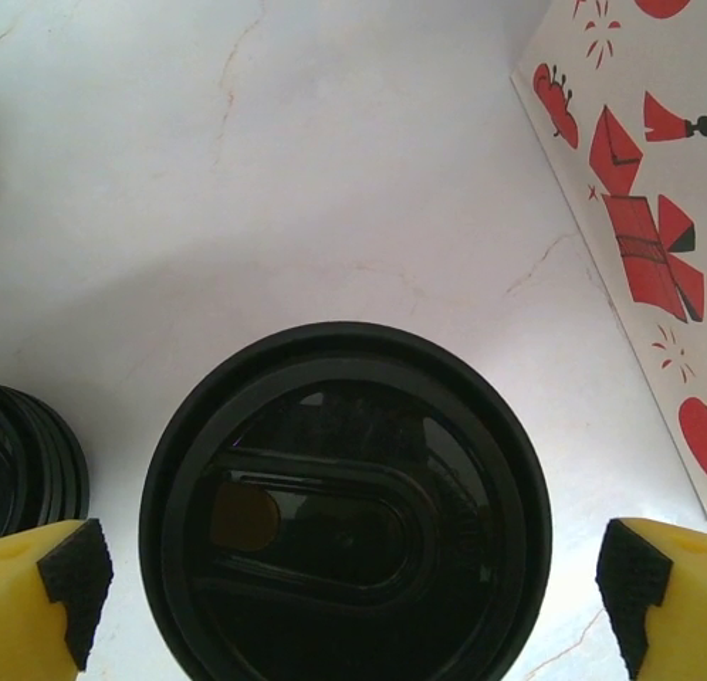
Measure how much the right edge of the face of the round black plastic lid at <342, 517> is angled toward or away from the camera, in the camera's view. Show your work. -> Normal (right, down, forward): (-0.03, -0.15, -0.99)
Result: Toward the camera by 3°.
